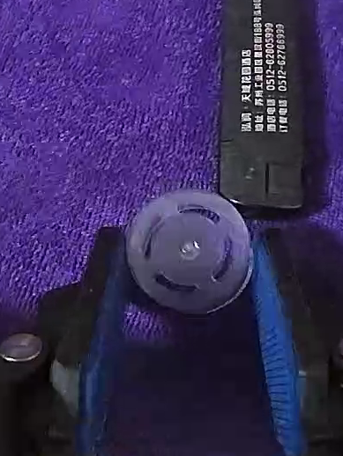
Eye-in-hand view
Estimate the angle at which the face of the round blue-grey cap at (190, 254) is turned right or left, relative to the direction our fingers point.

5 degrees left

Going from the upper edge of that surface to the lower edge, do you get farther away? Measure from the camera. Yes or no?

no

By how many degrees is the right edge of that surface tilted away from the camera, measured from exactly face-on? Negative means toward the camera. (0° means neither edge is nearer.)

-4

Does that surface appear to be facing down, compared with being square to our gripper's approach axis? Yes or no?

no

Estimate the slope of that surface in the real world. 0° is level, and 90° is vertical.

2 degrees

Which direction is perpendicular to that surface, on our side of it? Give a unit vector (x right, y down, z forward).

(-0.10, -0.19, -0.98)

